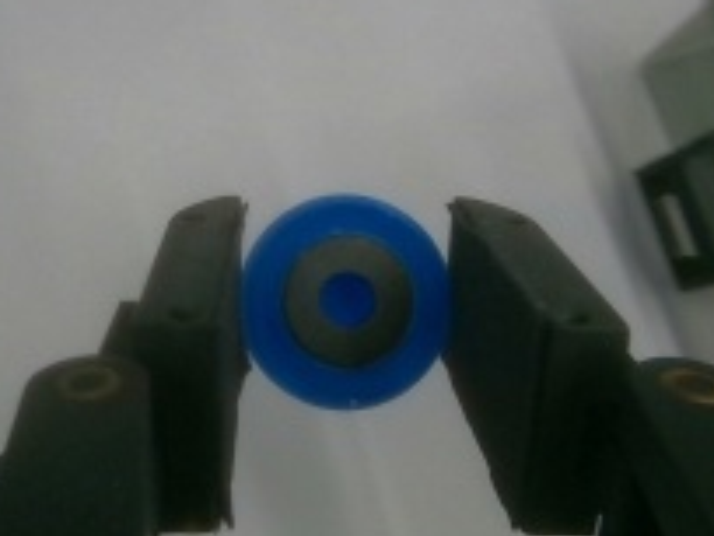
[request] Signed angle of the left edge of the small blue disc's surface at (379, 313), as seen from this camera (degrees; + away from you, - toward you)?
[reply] -6
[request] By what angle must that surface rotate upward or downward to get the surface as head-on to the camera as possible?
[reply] Turn it 7° upward.
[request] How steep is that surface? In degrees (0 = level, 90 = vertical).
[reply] 14°.
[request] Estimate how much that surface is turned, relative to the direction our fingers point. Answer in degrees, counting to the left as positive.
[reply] 3
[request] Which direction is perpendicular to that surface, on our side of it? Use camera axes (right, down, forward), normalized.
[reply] (0.07, 0.06, -1.00)
